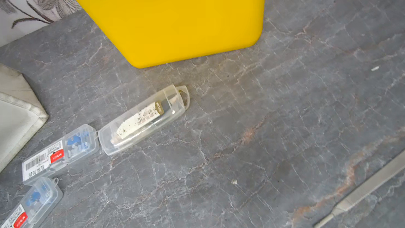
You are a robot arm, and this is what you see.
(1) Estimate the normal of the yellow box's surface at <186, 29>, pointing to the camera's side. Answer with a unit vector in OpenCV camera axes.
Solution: [0.07, 0.92, -0.39]
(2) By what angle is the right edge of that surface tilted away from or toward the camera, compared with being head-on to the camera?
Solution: away by 3 degrees
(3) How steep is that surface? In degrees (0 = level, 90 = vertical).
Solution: 83 degrees
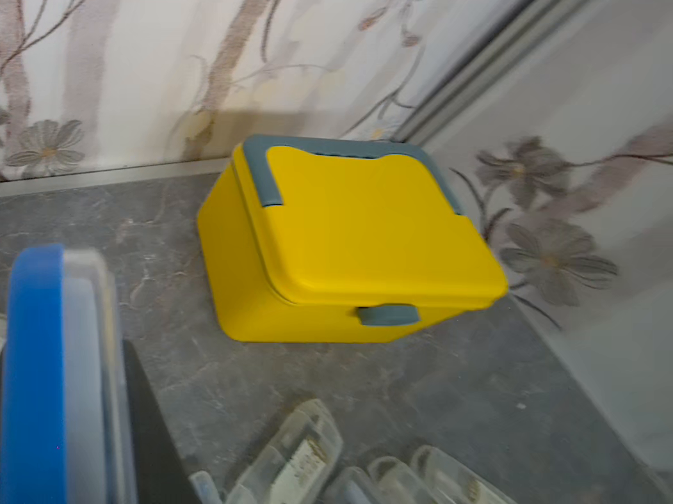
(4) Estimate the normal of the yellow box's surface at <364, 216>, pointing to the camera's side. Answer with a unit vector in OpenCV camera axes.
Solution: [0.54, -0.45, -0.71]
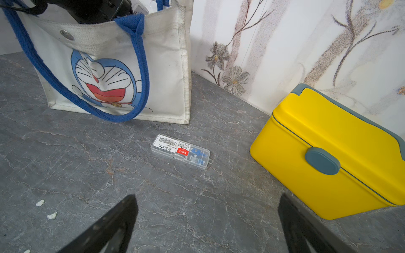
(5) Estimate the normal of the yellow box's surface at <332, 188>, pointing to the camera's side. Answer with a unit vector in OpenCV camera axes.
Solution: [-0.66, 0.50, -0.56]
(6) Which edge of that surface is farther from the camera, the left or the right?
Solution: left
